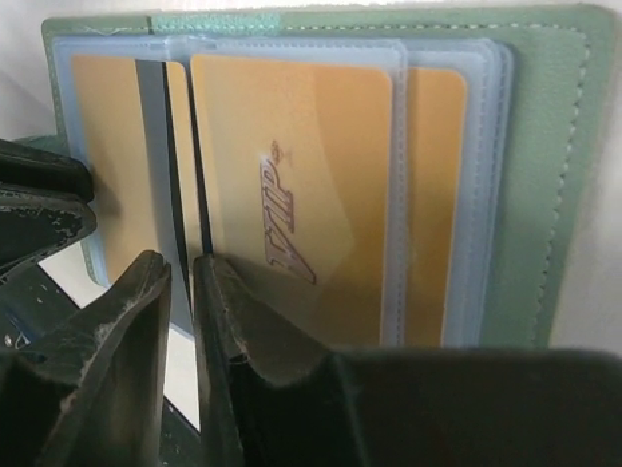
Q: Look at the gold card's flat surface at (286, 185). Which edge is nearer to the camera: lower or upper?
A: upper
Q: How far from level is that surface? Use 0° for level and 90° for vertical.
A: 1 deg
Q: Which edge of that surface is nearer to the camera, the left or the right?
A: right
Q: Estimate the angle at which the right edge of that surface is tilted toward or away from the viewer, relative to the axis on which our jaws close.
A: toward by 44 deg
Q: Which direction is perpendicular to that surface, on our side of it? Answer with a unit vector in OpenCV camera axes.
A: [-0.53, 0.38, -0.76]
